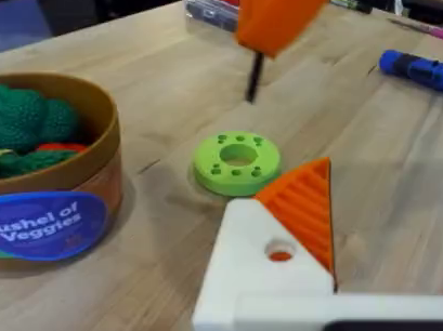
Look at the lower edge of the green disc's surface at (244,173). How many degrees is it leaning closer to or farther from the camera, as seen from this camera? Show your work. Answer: Normal (right, down, forward): x=-0.02, y=-0.76, z=-0.65
Result: Closer to the camera by 49 deg.
